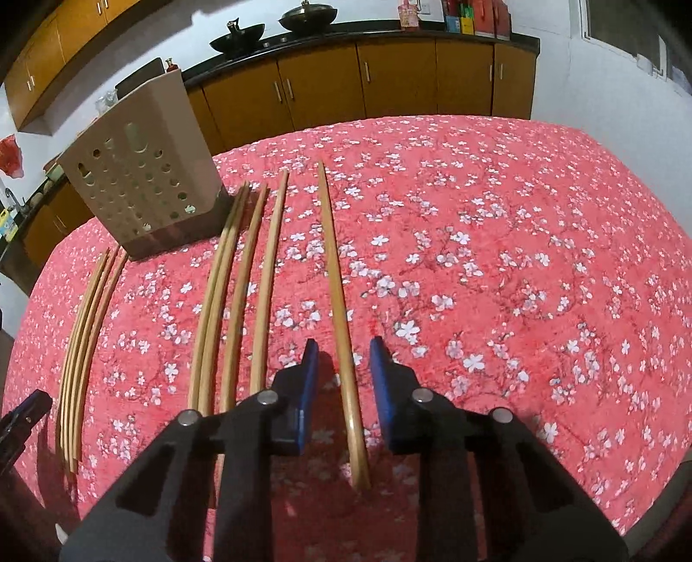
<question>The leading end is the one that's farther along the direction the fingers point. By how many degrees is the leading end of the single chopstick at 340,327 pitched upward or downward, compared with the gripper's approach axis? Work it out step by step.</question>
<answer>Ends: upper 320,161; lower 363,491
Axis, lower to upper (right, down, forward): (-0.12, -0.78, 0.61)
Fingers: (-0.01, -0.25, 0.97)
Result: 37 deg upward</answer>
